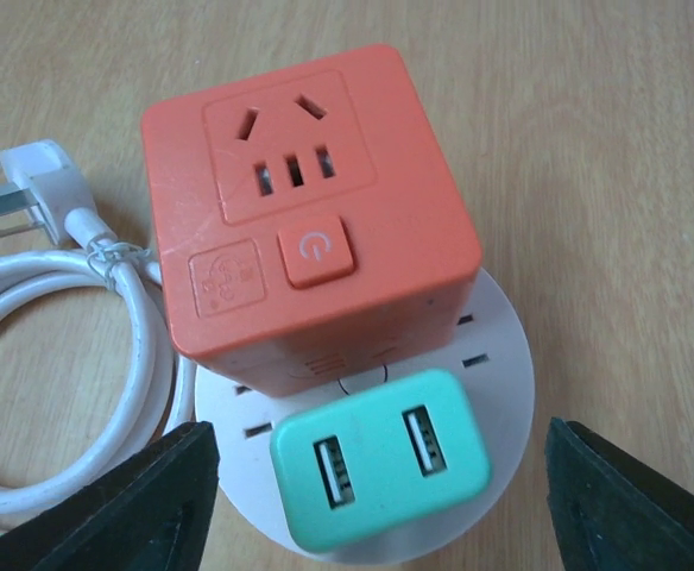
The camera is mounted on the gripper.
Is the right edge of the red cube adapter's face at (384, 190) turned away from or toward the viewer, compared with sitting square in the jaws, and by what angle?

2° toward

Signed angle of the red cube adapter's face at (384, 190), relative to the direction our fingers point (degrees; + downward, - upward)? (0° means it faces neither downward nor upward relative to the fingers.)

-45

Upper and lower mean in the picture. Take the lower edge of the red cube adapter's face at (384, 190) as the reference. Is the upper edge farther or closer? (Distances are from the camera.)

farther

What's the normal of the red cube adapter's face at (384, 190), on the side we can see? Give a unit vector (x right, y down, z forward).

(-0.10, -0.33, -0.94)

